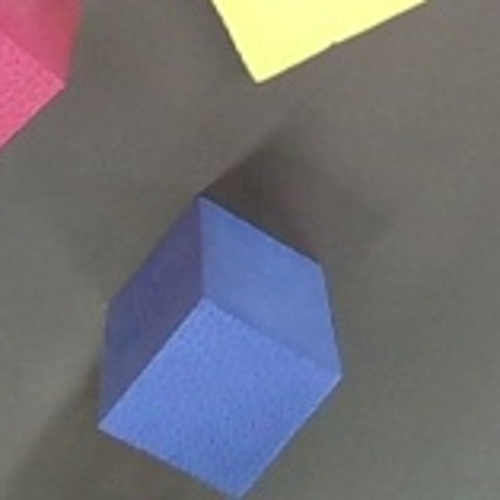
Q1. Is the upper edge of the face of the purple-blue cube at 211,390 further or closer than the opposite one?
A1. Closer

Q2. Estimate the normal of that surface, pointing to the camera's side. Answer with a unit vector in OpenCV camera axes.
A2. (0.06, 0.58, -0.82)

